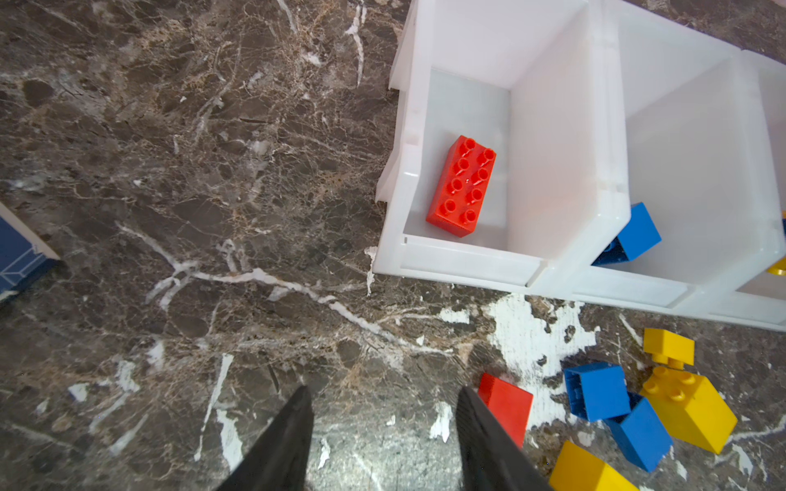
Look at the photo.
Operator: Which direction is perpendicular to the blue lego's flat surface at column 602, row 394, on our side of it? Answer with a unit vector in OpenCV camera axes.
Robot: x=0.23, y=-0.16, z=-0.96
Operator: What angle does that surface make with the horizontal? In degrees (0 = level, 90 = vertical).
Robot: 1 degree
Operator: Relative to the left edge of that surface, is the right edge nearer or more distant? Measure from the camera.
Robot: more distant
